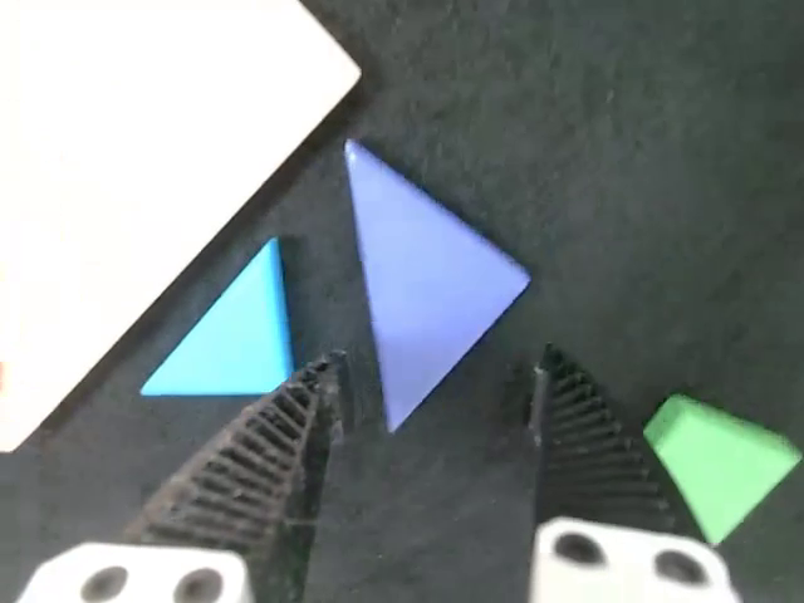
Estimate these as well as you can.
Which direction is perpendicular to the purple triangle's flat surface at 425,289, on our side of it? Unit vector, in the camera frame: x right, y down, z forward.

(0.00, 0.41, -0.91)

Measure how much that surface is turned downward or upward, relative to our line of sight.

23 degrees down

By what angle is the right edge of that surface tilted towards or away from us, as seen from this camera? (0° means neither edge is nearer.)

2 degrees away

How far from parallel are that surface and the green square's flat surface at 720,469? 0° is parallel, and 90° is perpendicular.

1 degree

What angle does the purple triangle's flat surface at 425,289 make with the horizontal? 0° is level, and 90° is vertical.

2 degrees

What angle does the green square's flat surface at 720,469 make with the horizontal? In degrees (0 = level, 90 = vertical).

1 degree

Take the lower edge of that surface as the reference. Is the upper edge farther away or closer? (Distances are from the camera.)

closer

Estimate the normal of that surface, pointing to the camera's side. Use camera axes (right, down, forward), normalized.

(0.02, 0.43, -0.90)

